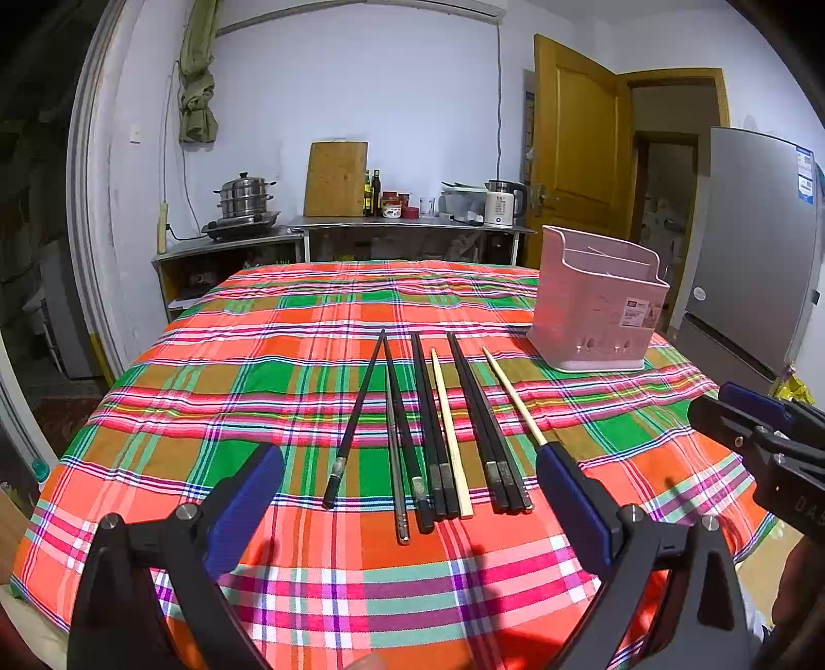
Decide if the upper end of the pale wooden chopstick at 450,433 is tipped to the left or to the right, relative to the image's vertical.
To the left
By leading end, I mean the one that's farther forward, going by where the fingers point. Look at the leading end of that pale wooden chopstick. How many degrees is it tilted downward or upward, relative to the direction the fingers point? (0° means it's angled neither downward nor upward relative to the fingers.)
15 deg upward
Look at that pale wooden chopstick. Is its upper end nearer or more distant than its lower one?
More distant
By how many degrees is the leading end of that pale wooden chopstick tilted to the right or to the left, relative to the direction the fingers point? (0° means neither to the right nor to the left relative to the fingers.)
2 deg to the left
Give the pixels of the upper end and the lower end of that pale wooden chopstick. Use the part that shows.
432,348 and 467,518
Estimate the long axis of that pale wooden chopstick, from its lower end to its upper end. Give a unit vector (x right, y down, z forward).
[-0.05, -0.45, 0.89]
